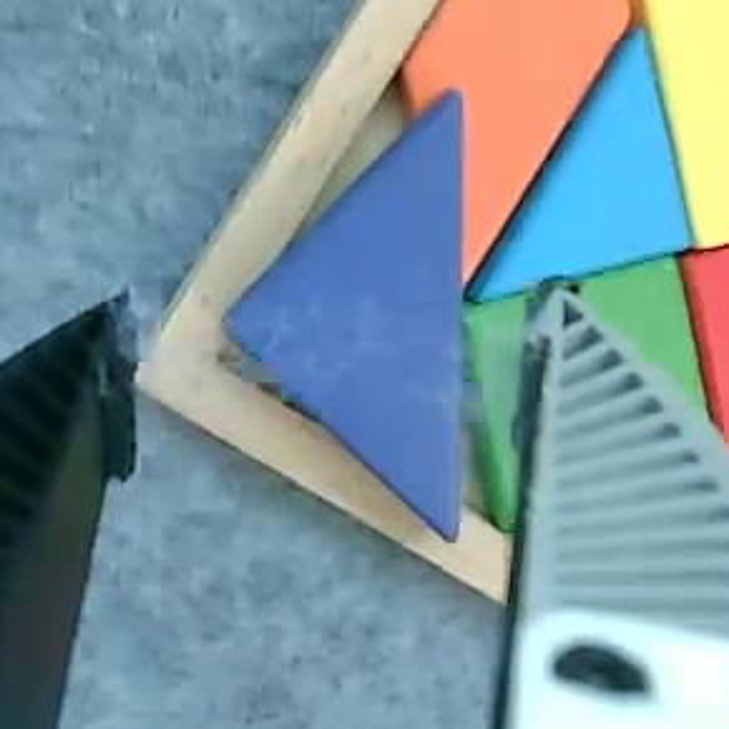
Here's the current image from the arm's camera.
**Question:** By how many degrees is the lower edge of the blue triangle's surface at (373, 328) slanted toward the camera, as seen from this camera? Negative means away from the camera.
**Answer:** -7

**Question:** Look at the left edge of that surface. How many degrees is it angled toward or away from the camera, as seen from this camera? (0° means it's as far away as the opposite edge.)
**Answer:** 7 degrees toward the camera.

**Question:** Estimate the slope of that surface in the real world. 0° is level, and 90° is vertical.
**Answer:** 7 degrees.

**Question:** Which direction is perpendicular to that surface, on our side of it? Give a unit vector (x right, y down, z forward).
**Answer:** x=0.11, y=0.16, z=-0.98

